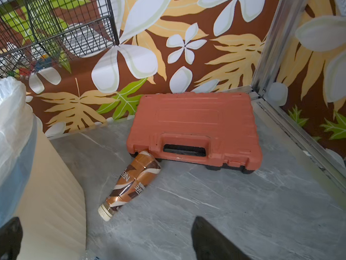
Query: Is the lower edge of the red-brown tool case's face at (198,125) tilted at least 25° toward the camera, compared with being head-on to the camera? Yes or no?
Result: Yes.
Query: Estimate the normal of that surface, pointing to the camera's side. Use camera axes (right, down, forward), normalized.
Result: [-0.02, -0.64, -0.77]
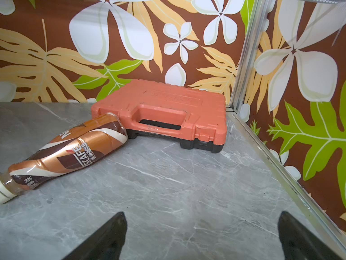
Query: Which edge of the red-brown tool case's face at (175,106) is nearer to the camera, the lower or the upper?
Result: The lower edge.
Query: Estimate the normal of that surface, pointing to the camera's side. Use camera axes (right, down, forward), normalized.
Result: [0.03, -0.82, -0.57]
